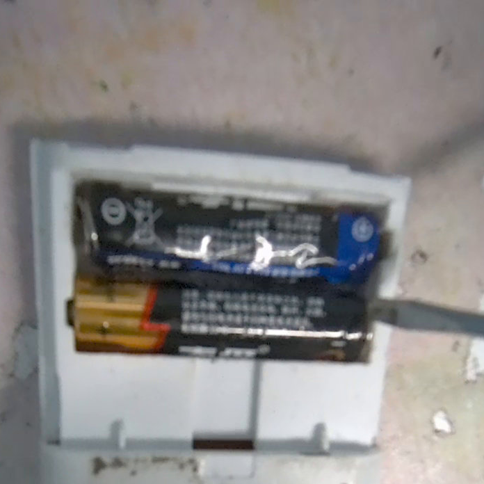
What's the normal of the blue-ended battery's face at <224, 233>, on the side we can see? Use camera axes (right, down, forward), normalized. (0.23, -0.24, -0.94)
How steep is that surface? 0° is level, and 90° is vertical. 6 degrees
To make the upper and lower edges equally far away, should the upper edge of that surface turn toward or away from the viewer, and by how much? Turn it toward the viewer by 15 degrees
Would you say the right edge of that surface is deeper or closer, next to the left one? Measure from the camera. Deeper
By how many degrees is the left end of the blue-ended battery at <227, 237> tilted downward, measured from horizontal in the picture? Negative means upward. -5
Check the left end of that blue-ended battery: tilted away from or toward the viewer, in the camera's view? Toward the viewer
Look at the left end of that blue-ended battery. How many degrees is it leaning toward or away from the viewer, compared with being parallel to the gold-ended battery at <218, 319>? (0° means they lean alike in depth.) 0 degrees
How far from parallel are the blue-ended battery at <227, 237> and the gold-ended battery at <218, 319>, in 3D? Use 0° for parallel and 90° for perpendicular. 2 degrees
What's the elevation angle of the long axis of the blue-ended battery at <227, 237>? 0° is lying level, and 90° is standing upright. 0 degrees
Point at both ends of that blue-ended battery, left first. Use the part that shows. <76, 222> and <381, 252>
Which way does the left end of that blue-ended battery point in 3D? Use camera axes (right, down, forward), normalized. (-0.97, -0.10, -0.22)
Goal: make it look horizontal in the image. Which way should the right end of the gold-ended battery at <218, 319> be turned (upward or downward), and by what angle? Turn it upward by 2 degrees
